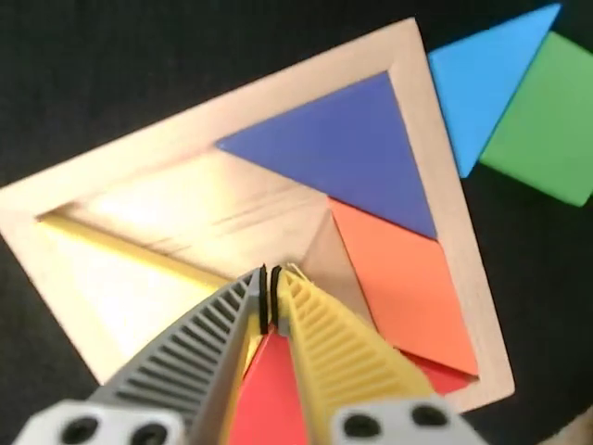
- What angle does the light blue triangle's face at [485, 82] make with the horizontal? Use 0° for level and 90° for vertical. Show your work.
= Normal (right, down, forward): (0.00, 0.32, -0.95)
Up: (0.05, 0.32, -0.95)
Result: 3 degrees
